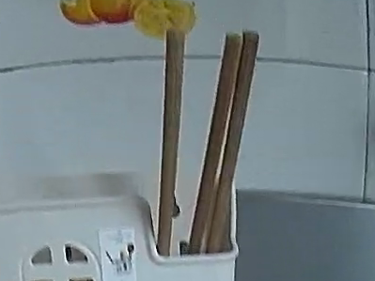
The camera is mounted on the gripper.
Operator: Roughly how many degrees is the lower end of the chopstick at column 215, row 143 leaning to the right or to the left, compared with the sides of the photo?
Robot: 10 degrees left
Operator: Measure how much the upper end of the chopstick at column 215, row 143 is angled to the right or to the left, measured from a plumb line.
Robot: 10 degrees right
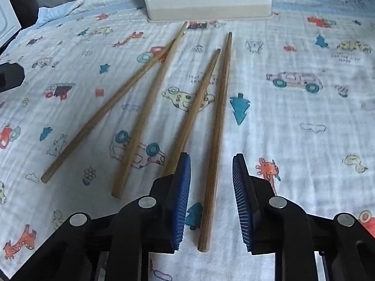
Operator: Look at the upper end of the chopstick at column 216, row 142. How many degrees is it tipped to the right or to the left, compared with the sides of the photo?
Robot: 7 degrees right
